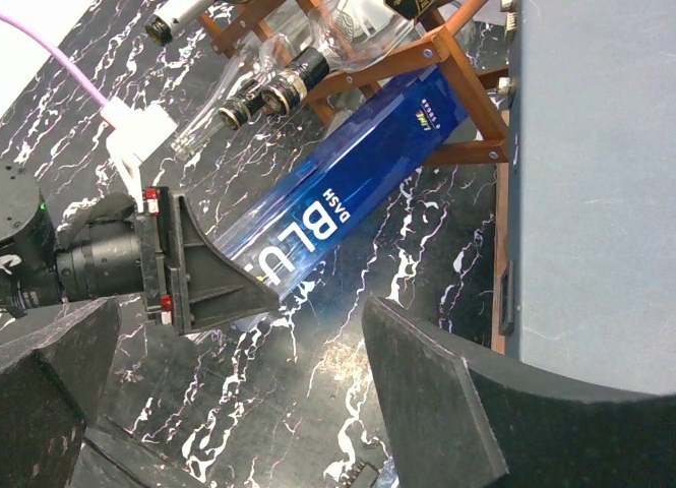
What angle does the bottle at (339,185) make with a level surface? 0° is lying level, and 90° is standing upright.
1 degree
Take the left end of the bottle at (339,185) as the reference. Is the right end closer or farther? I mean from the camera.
farther
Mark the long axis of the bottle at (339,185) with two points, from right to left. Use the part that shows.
(448,80) and (245,276)
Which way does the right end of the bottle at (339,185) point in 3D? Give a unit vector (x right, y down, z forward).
[0.67, -0.68, 0.29]
